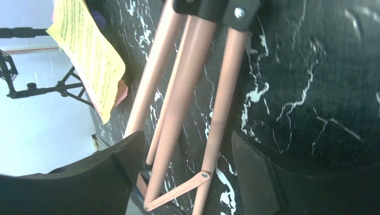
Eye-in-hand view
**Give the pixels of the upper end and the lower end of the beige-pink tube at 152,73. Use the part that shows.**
177,2 and 129,139

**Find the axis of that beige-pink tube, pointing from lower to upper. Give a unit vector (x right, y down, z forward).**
x=0.40, y=-0.76, z=-0.52

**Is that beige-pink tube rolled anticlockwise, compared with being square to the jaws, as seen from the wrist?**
No

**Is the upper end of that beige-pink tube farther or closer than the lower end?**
Closer

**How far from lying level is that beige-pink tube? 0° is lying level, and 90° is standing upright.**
11 deg

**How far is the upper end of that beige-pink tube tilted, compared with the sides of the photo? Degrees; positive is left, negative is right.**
-19

